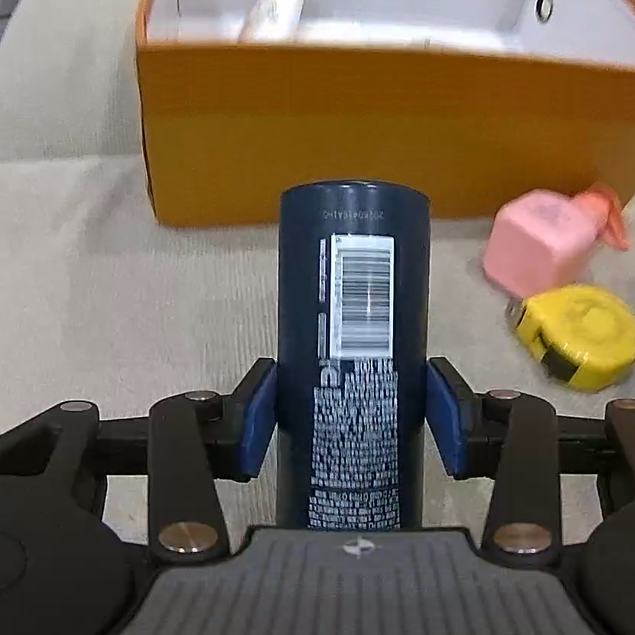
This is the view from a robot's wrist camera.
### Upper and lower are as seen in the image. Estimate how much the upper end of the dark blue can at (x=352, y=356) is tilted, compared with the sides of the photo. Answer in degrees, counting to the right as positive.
-1

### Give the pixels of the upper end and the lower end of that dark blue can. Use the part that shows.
(x=350, y=181) and (x=355, y=530)

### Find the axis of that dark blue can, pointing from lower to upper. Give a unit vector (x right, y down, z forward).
x=-0.01, y=-1.00, z=0.03

